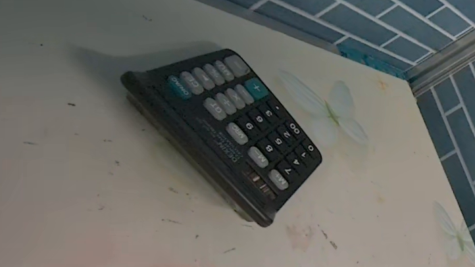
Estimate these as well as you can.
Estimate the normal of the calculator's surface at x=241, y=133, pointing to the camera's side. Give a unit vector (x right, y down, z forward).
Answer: x=0.67, y=-0.51, z=-0.54
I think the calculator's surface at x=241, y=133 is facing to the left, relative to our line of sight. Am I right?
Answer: nope
